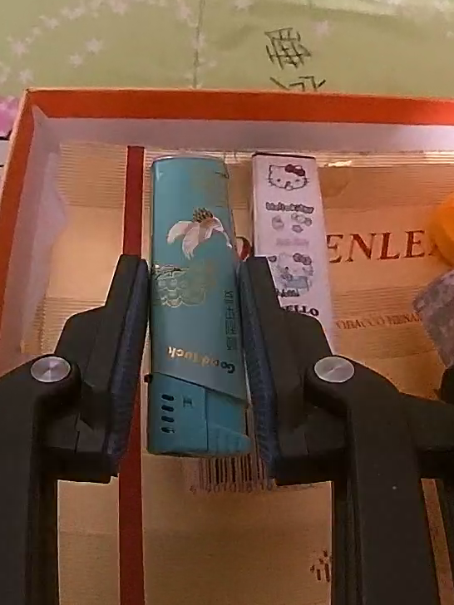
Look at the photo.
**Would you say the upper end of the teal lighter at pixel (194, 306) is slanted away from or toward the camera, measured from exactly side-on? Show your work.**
Ends: upper (190, 156); lower (199, 455)
Axis, lower to upper (right, down, forward): x=-0.06, y=-0.95, z=0.30
Result: away

